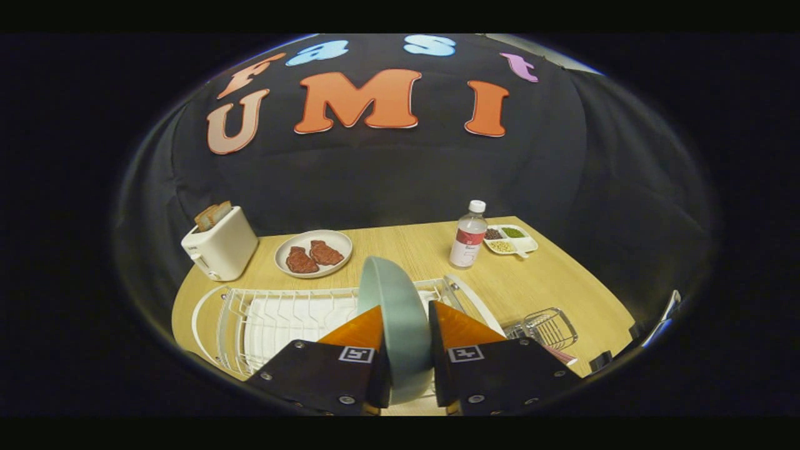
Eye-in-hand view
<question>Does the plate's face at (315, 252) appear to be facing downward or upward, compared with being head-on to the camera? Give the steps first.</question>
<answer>Normal (right, down, forward): x=0.03, y=-0.87, z=-0.49
Result: Up.</answer>
